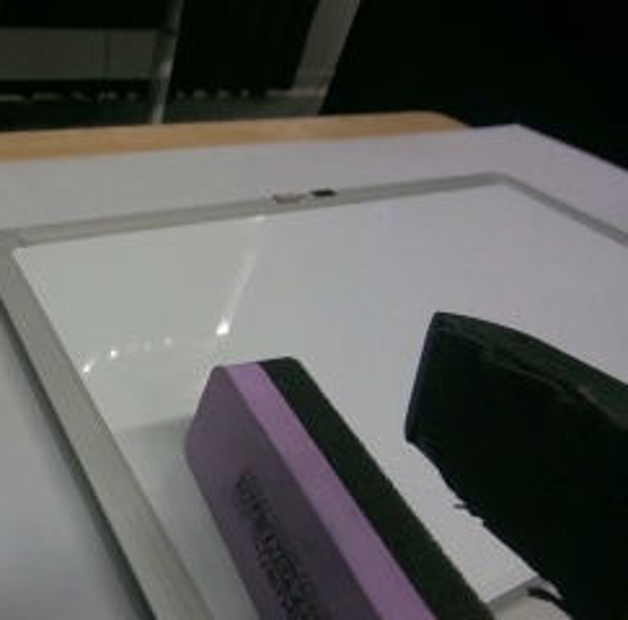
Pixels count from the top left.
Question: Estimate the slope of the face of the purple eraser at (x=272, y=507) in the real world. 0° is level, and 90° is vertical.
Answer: 86 deg.

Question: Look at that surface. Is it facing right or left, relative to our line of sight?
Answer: Left.

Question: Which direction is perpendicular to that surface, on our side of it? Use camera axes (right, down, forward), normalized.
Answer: x=-0.78, y=0.04, z=-0.62

